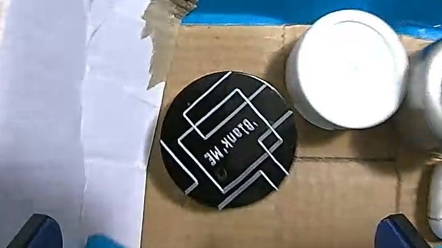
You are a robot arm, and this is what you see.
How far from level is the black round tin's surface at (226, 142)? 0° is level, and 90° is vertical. 4°.
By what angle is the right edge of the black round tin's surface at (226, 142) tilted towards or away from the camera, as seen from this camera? Away by 7°.
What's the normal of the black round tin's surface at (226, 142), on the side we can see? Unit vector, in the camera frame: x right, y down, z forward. (0.10, -0.01, -0.99)
